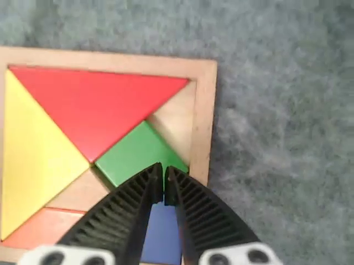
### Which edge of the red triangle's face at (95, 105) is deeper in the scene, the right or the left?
The left edge

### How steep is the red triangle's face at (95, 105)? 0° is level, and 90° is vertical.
2°

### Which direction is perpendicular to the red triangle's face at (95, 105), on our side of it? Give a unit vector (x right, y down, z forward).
(-0.07, 0.06, -1.00)

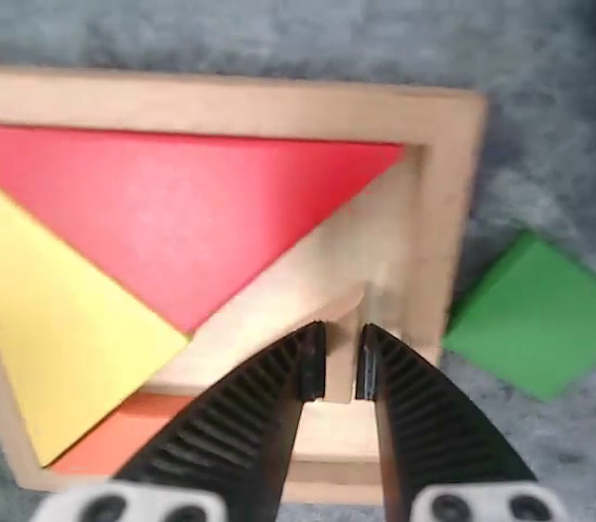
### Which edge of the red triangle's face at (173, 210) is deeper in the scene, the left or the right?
The left edge

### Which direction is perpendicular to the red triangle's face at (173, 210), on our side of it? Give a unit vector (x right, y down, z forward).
(-0.10, 0.47, -0.88)

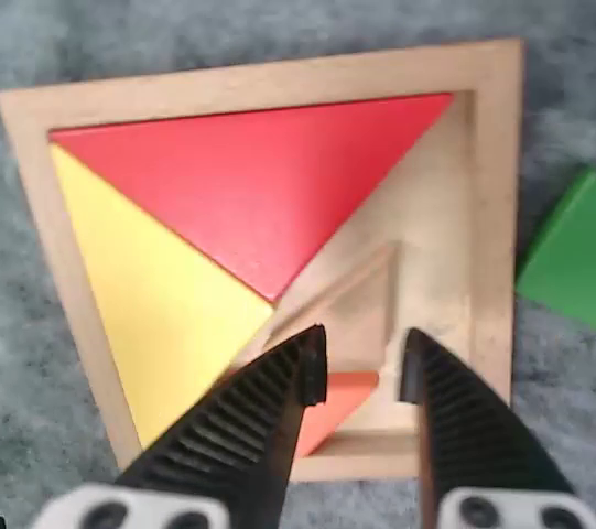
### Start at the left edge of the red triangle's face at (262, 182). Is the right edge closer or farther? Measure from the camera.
Closer

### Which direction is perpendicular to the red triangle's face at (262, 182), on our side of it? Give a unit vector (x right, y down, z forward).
(-0.18, 0.37, -0.91)

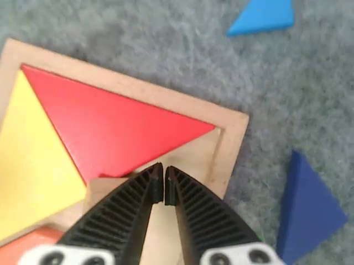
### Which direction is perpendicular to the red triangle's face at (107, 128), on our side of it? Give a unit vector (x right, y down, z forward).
(0.08, 0.08, -0.99)

